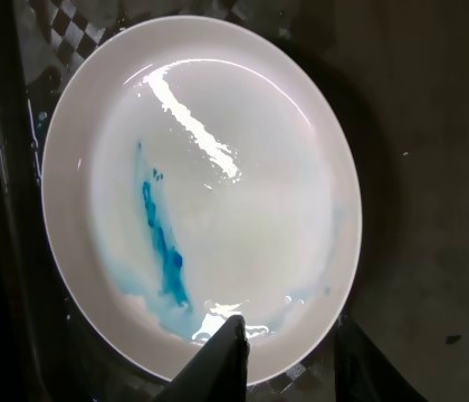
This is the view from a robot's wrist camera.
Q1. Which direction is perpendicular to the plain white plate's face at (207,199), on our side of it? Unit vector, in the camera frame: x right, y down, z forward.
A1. [-0.47, 0.14, -0.87]

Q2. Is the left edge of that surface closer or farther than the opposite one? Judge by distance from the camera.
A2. farther

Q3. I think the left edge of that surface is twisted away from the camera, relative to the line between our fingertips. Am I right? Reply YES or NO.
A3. YES

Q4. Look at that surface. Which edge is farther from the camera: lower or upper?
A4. lower

